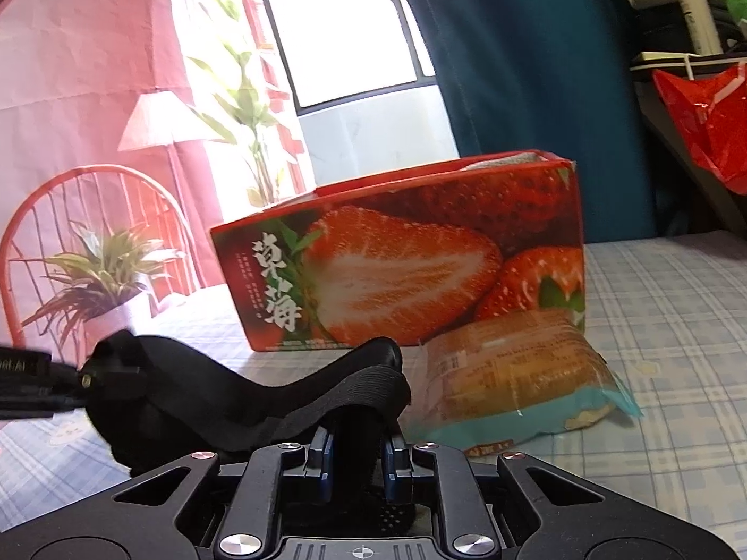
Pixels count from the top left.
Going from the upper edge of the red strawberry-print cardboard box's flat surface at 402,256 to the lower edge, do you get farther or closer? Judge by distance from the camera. farther
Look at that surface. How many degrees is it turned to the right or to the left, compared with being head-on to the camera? 15° to the left
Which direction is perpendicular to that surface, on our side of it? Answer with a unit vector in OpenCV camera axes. (-0.32, 0.36, -0.88)
